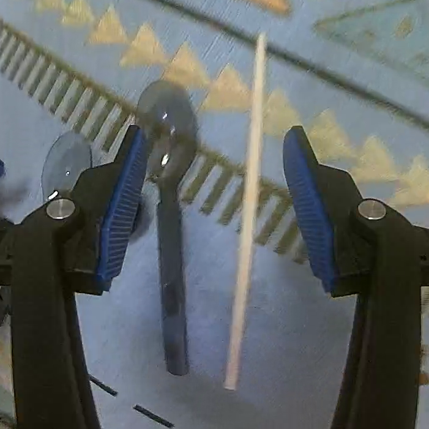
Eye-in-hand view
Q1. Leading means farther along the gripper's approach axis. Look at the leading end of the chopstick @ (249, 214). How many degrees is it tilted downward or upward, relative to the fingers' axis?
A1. 59° up

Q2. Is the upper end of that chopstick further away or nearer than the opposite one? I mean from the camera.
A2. Nearer

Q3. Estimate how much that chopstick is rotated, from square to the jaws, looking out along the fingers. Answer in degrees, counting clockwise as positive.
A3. 5

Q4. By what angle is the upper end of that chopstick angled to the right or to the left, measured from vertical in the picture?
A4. 5° right

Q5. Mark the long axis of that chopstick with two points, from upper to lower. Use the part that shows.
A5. (261, 33) and (229, 390)

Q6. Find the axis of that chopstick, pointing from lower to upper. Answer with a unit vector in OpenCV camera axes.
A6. [0.08, -0.98, -0.17]

